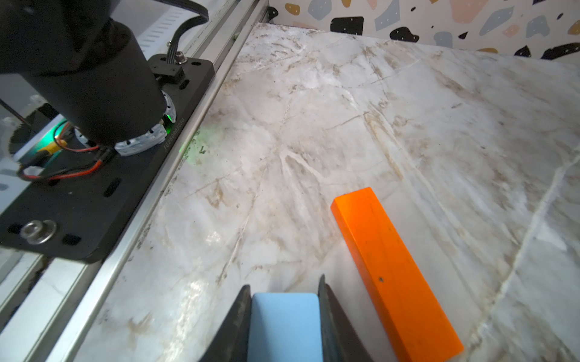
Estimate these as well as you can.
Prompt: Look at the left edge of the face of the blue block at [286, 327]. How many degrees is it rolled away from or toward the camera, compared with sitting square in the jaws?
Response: toward the camera by 2°

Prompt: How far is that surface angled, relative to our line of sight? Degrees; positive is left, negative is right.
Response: -2

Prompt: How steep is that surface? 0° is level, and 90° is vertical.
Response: 4°

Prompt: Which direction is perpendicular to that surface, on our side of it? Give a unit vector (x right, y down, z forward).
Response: (0.05, -0.61, -0.79)

